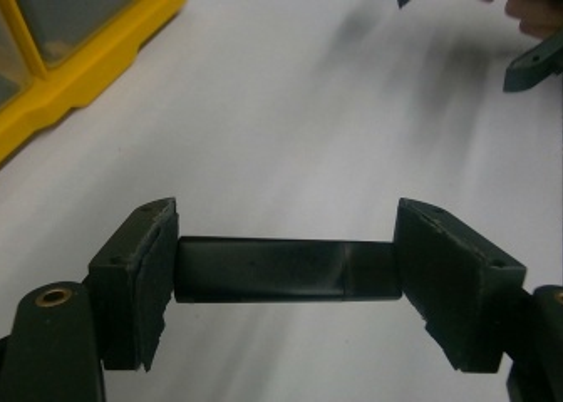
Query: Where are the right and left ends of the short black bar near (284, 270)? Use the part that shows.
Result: (399, 271) and (175, 270)
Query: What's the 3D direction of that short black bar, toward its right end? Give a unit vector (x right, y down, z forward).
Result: [0.99, 0.01, 0.10]
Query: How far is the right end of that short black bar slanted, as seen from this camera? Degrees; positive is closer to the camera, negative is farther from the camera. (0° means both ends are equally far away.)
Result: -7
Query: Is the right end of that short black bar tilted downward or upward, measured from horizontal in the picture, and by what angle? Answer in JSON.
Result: {"direction": "none", "degrees": 0}
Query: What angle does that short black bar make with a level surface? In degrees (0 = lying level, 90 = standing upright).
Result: 6 deg
